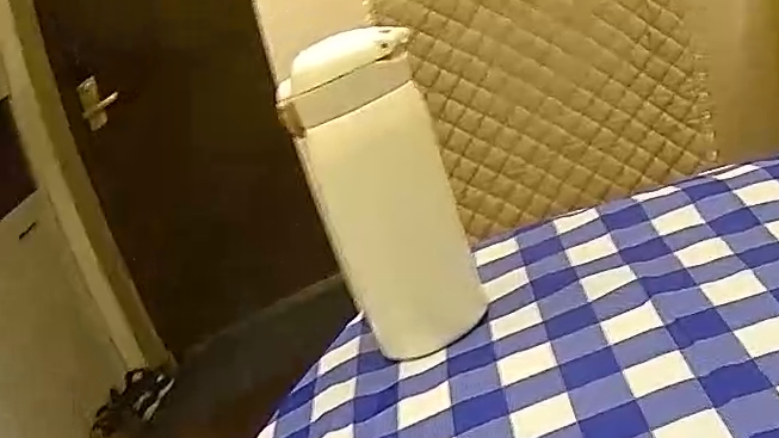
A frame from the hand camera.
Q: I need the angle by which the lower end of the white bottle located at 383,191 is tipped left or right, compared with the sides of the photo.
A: 19° right
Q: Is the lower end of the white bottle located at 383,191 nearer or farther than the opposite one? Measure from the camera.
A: farther
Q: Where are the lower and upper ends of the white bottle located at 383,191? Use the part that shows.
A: 443,348 and 333,34
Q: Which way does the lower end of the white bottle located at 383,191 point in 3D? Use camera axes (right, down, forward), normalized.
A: (0.39, 0.89, 0.25)
